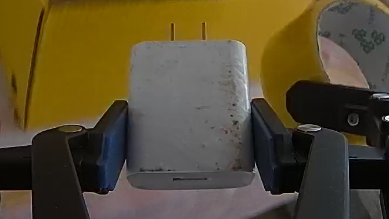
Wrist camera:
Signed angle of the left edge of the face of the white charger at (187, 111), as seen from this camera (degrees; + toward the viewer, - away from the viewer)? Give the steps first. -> Normal (right, down, forward): (-0.09, -0.38, -0.92)
Result: -6
